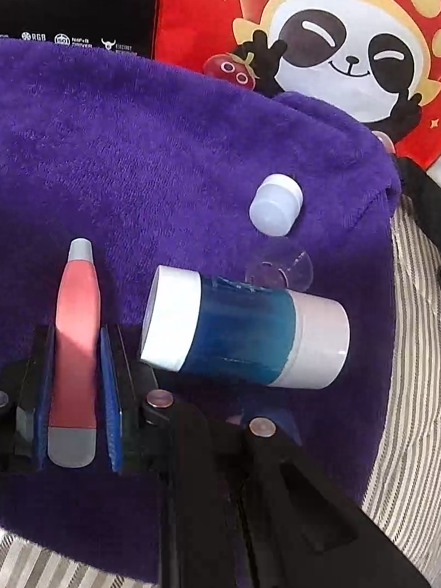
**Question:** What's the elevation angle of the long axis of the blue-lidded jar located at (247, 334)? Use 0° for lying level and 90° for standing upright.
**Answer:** 1°

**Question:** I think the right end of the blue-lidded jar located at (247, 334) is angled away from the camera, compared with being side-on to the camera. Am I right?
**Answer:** yes

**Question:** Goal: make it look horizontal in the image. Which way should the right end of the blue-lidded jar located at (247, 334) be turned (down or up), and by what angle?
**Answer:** turn it up by 10°

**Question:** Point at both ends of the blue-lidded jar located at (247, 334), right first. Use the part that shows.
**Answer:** (347, 350) and (144, 313)

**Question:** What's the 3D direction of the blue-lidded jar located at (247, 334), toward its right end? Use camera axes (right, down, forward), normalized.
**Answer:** (0.94, 0.20, 0.28)

